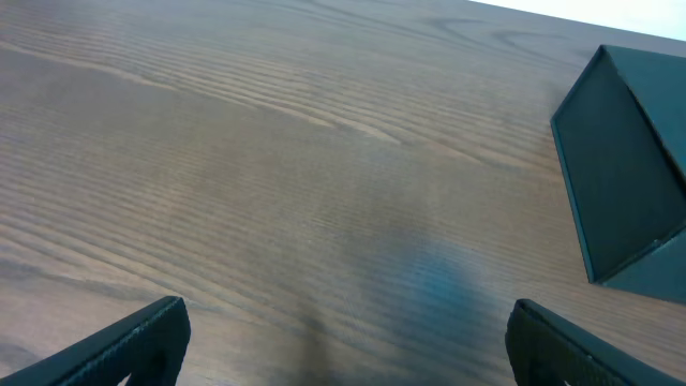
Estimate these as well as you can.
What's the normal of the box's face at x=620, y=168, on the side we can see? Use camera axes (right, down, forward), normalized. x=-0.98, y=-0.20, z=0.09
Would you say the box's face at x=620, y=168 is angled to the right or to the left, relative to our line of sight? left
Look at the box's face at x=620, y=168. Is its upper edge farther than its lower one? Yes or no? yes
